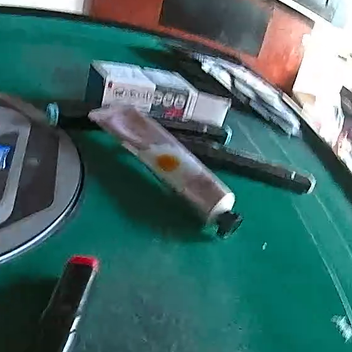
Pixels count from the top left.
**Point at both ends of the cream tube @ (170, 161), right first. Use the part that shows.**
(235, 229) and (99, 100)

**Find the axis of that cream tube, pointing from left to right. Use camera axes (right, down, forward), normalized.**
x=0.62, y=0.60, z=-0.50

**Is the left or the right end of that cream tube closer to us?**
The right end

